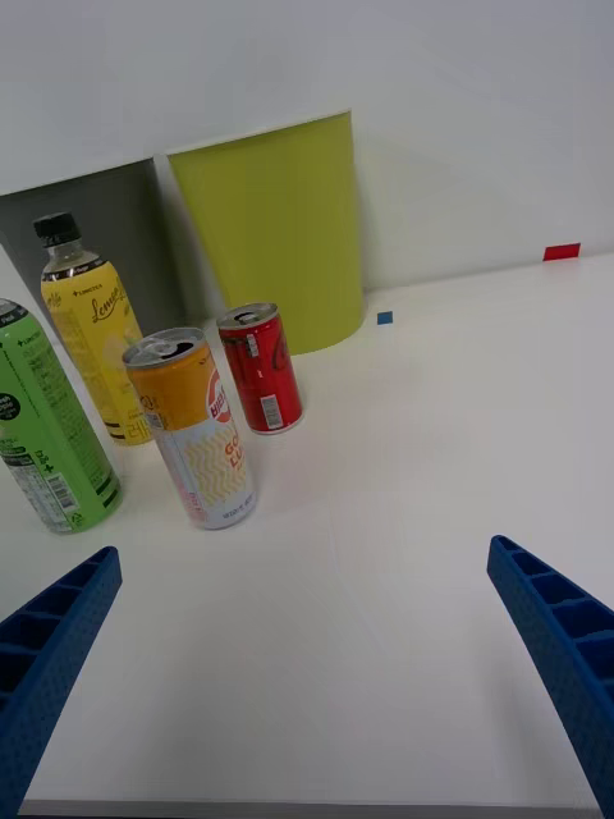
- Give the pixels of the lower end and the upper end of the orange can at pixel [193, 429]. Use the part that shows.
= [226, 525] and [160, 331]
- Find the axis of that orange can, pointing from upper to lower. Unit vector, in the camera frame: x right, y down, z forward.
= [0.17, 0.85, 0.50]
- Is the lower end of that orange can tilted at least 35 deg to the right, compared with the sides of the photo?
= no
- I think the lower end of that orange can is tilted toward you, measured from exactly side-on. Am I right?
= no
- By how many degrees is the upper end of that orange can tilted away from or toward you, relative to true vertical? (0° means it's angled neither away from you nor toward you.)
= 0 deg
